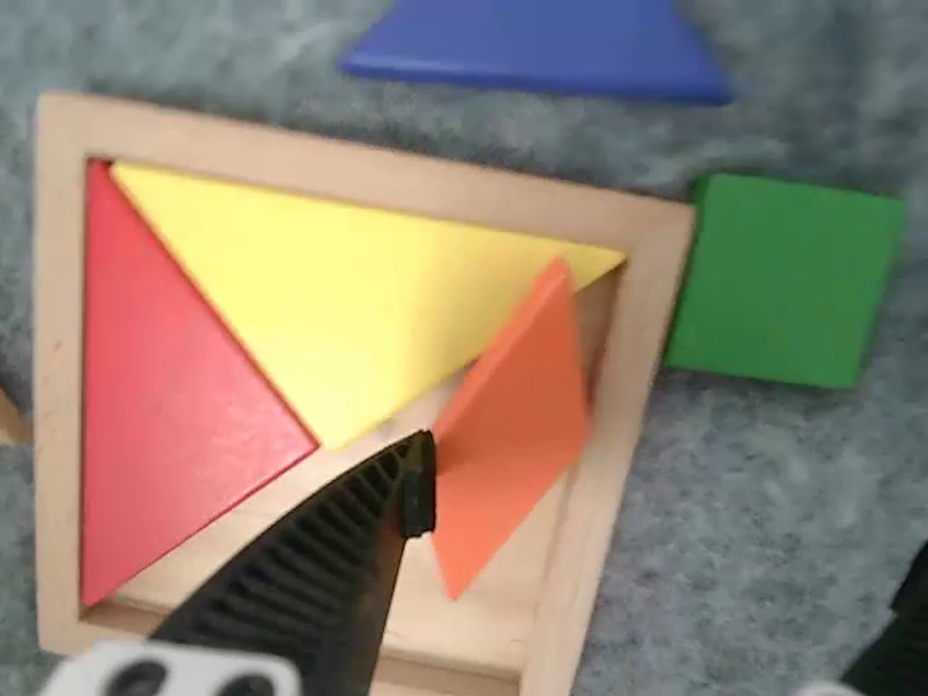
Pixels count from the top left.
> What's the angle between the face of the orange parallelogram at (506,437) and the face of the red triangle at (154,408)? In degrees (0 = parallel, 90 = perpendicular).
14°.
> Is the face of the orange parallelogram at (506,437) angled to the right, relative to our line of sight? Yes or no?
Yes.
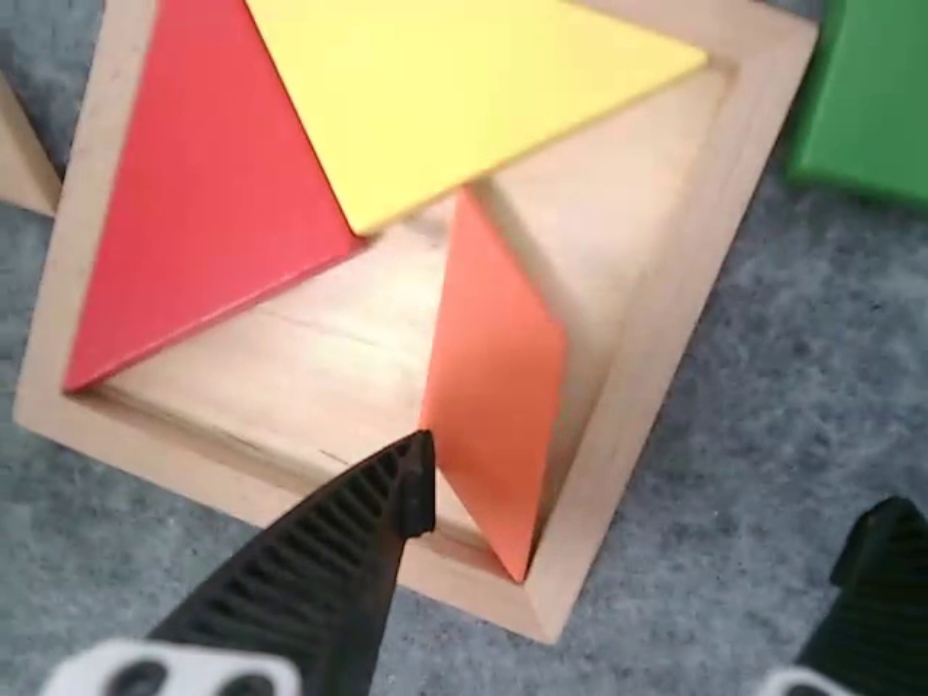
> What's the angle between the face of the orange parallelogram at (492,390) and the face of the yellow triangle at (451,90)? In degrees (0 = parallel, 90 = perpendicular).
7°.
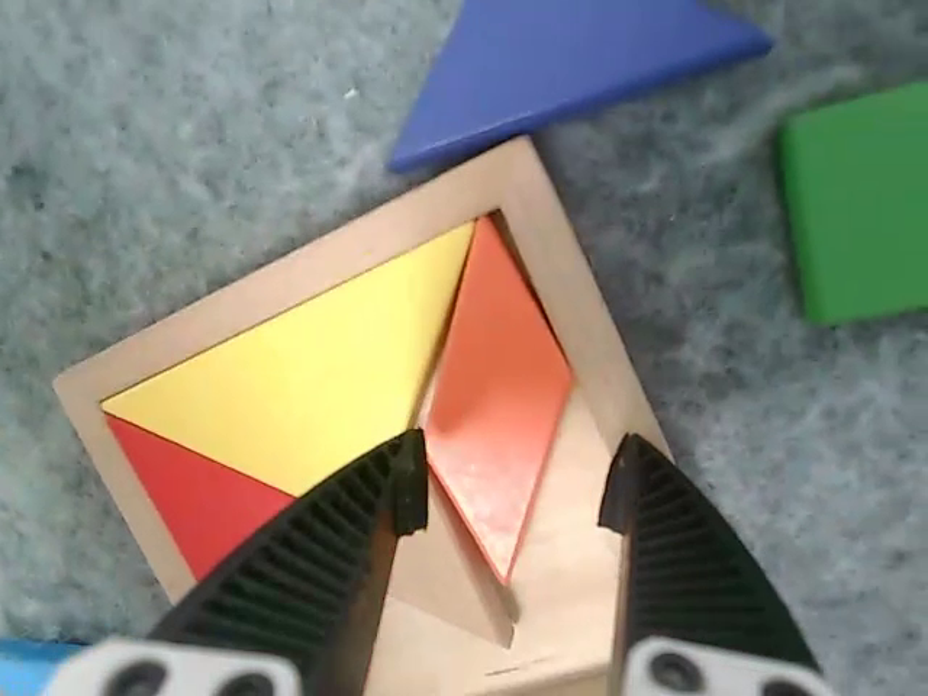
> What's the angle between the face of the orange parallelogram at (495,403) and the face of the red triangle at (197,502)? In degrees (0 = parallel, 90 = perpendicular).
4°.
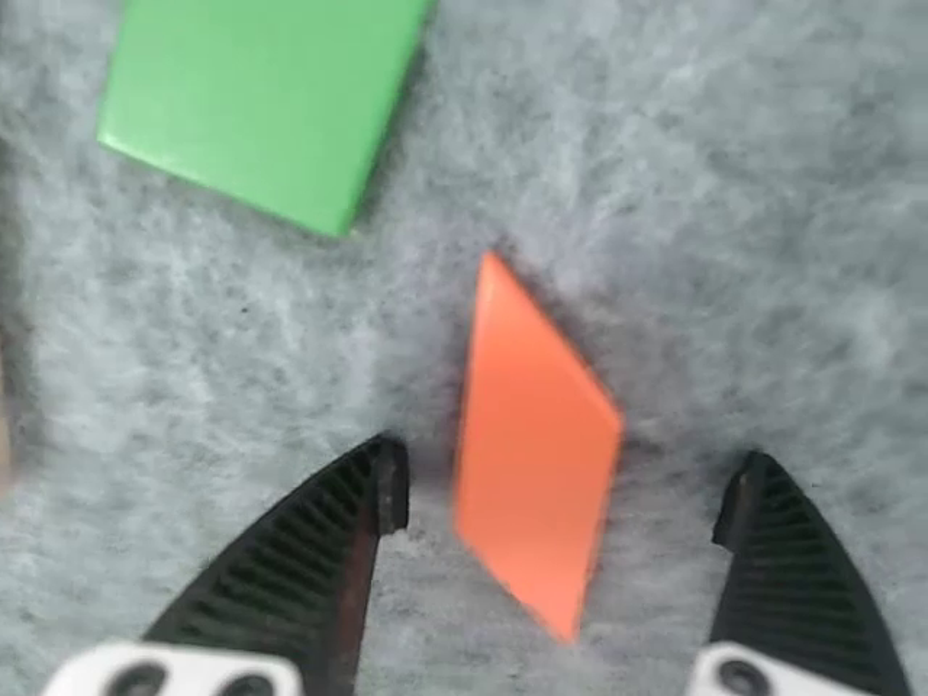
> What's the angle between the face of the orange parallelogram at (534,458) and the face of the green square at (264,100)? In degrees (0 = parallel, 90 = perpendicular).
6°.
